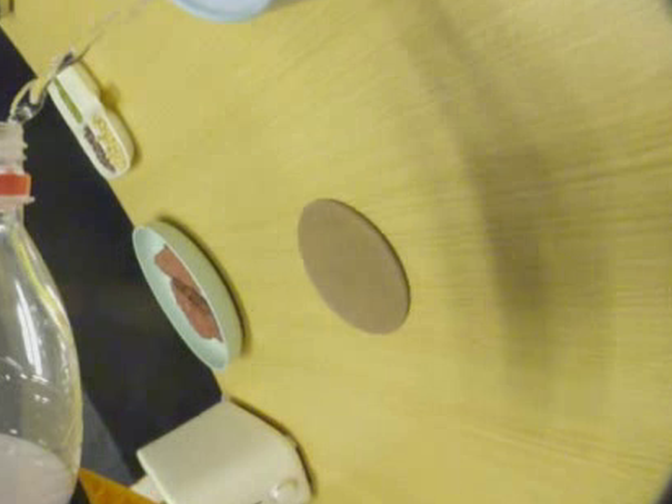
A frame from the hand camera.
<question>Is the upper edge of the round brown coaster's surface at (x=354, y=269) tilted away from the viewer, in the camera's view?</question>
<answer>no</answer>
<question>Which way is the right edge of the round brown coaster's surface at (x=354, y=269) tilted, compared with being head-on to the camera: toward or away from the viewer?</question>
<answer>toward</answer>
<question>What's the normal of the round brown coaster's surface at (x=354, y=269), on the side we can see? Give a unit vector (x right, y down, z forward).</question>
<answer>[-0.72, 0.45, -0.52]</answer>
